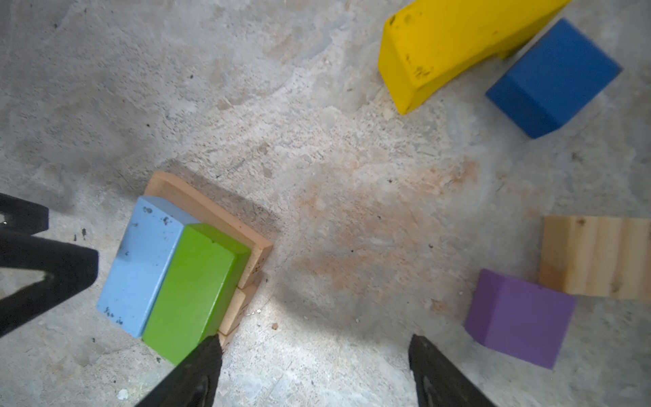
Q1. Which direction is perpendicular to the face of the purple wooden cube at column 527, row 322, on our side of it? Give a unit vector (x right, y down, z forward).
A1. (-0.11, -0.04, -0.99)

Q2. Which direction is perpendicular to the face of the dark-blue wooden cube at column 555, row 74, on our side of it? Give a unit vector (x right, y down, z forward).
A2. (-0.13, -0.05, -0.99)

